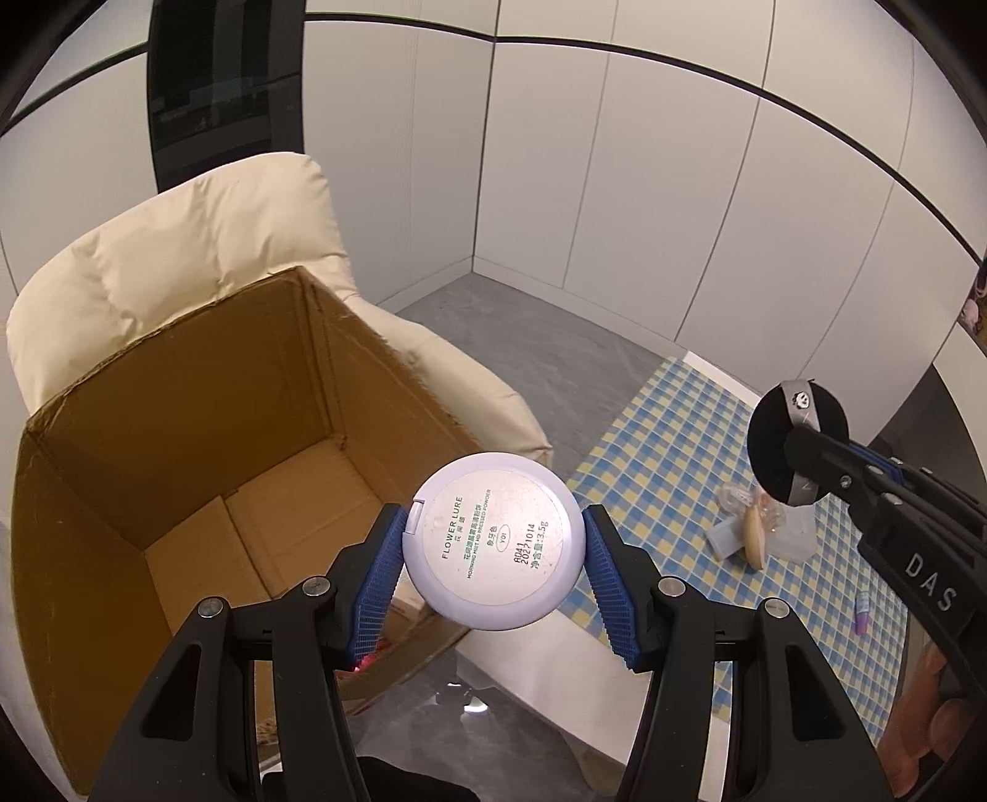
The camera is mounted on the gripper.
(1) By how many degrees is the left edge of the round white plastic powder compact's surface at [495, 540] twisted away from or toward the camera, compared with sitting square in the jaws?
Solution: 0 degrees
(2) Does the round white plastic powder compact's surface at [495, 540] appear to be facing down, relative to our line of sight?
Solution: Nope
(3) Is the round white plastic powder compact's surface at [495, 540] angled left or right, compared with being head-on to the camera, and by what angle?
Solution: Right by 1 degree
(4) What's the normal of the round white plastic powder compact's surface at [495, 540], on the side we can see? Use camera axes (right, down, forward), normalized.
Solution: (0.02, -0.50, -0.87)
